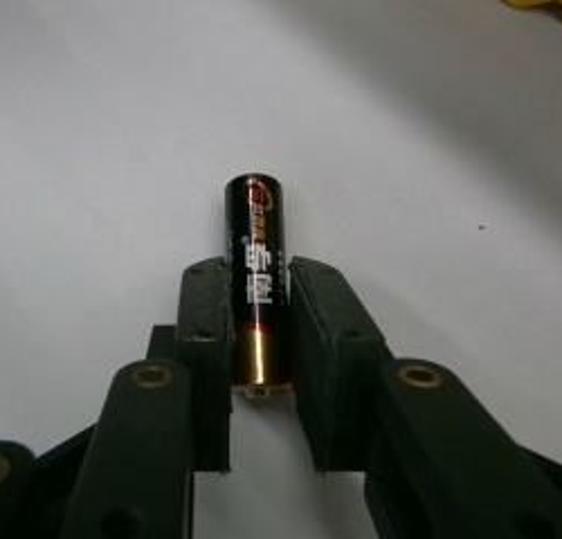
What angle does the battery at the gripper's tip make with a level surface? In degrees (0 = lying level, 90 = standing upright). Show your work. Ends: upper column 256, row 174; lower column 258, row 396
Axis, lower to upper (right, down, forward): [-0.03, -0.91, 0.41]
Up: [0.06, -0.39, -0.92]
Result: 1°
